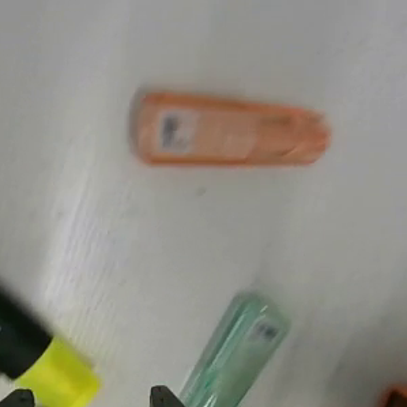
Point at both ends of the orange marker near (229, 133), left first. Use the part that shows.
(133, 128) and (330, 139)
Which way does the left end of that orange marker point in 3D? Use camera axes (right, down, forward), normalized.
(-0.89, -0.02, -0.46)
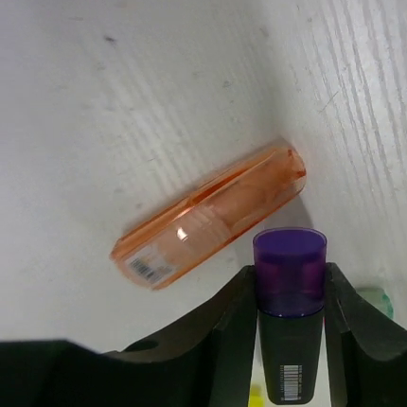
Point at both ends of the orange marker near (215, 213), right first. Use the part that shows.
(300, 157) and (123, 274)
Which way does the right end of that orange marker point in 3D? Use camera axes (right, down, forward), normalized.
(0.77, -0.54, -0.35)
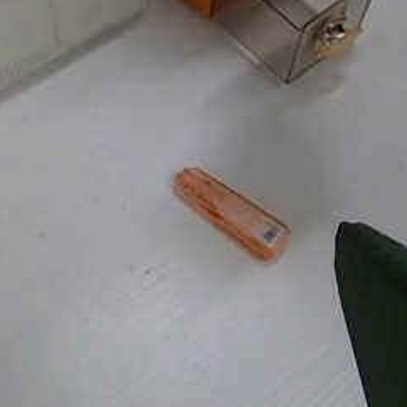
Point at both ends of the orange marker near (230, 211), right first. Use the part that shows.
(284, 249) and (177, 174)
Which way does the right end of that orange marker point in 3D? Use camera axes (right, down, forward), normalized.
(0.78, 0.55, -0.30)
